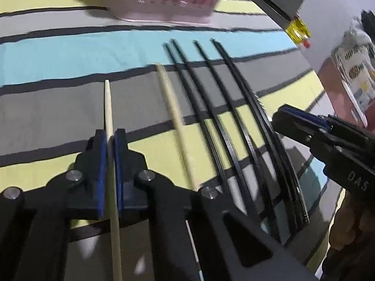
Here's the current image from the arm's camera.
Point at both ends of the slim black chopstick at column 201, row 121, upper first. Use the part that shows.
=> column 164, row 43 and column 229, row 201
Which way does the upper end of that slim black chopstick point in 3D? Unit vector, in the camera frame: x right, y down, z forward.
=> x=-0.35, y=-0.92, z=0.20
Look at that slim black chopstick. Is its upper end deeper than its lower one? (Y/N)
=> Y
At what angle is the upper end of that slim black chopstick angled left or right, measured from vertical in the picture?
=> Left by 22 degrees.
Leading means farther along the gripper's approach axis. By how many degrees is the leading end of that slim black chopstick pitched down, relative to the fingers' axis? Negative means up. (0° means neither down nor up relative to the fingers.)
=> -40
